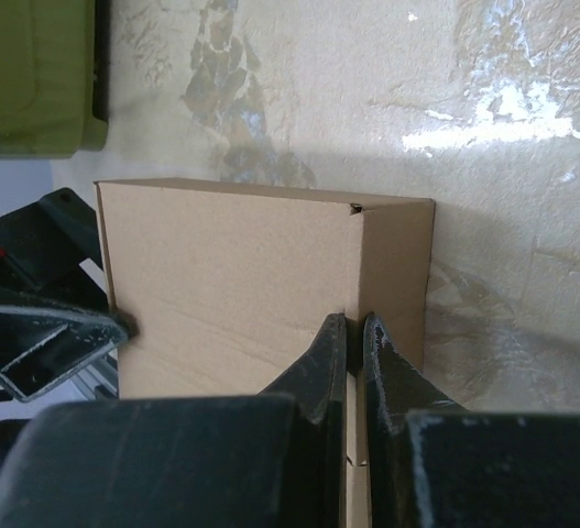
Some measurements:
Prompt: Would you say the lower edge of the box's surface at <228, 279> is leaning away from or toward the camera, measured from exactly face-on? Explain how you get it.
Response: Normal (right, down, forward): x=-0.72, y=0.17, z=-0.67
Result: away

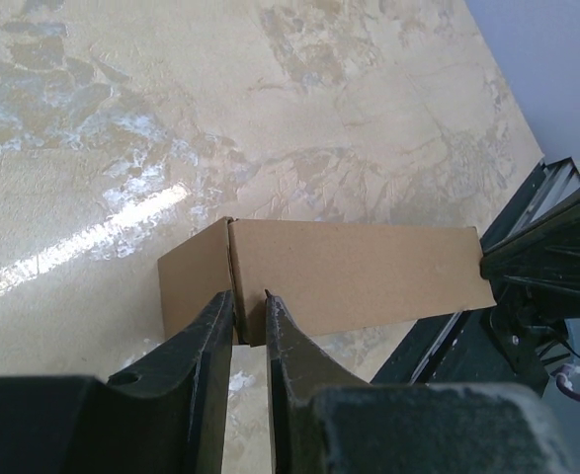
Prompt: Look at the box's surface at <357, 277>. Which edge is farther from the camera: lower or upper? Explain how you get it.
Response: Normal (right, down, forward): x=0.56, y=-0.27, z=-0.78
Result: upper

